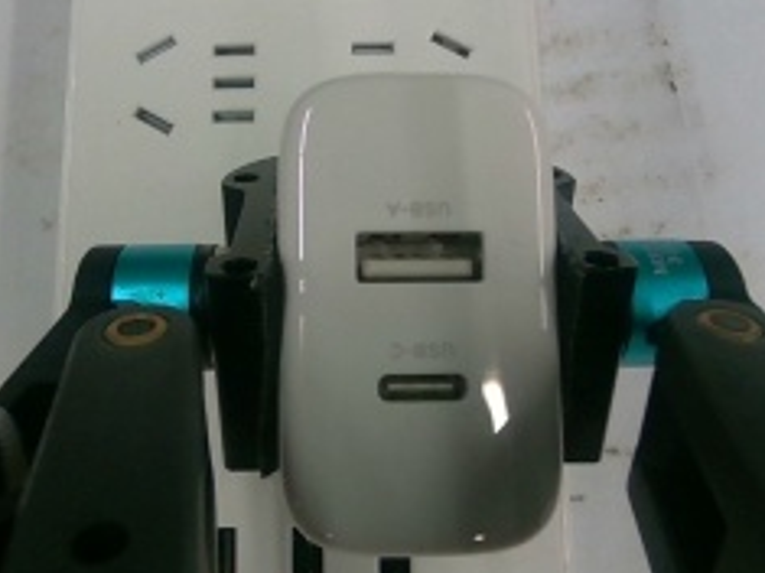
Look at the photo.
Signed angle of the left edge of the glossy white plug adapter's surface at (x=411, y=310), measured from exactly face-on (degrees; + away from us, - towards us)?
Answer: -4
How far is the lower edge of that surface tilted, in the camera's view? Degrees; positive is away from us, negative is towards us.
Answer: -4
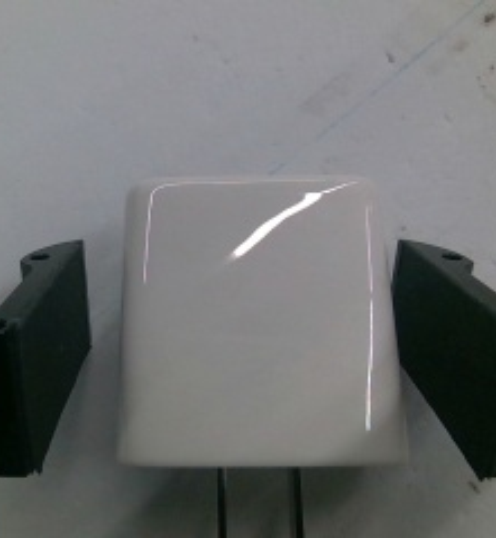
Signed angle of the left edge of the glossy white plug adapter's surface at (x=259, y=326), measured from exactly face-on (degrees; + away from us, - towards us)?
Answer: -5
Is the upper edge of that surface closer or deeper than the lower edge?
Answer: Deeper
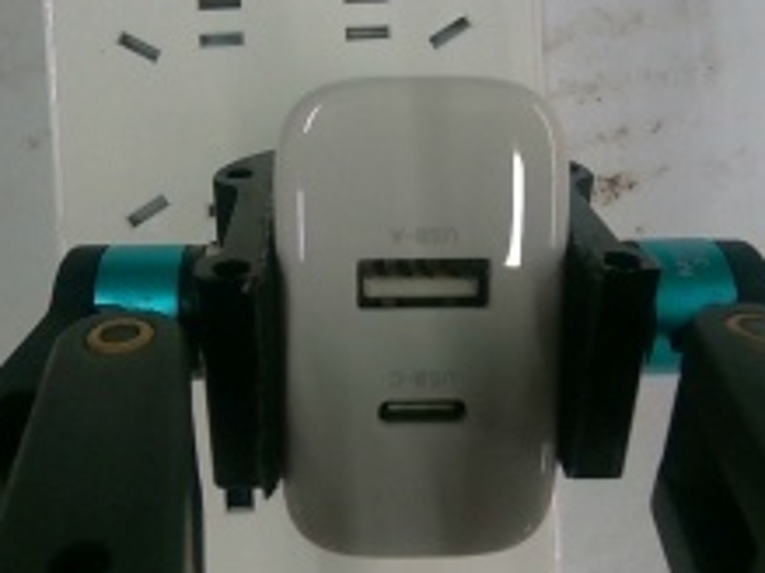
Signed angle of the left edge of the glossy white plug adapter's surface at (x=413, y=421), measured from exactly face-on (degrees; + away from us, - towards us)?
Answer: -4
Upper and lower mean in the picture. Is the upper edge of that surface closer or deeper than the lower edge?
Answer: Closer
